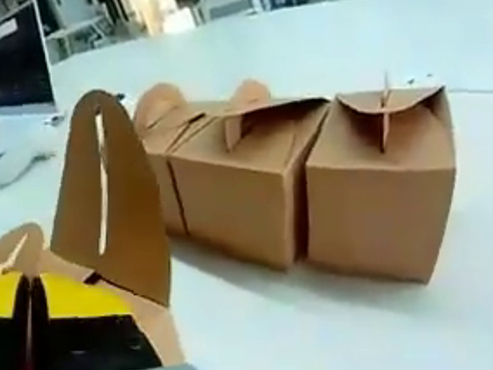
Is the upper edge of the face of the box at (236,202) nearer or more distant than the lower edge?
nearer

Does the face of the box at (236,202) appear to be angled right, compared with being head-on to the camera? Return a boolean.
false

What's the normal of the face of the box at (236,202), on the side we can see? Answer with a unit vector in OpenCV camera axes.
x=-0.50, y=0.54, z=-0.68

